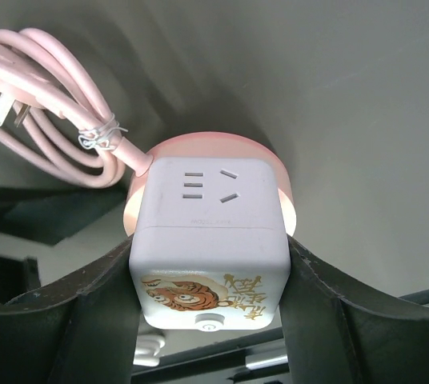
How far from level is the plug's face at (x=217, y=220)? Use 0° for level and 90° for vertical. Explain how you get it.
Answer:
Normal (right, down, forward): [0.00, -0.68, -0.73]
Up: [-0.14, 0.50, -0.85]
Result: 73°
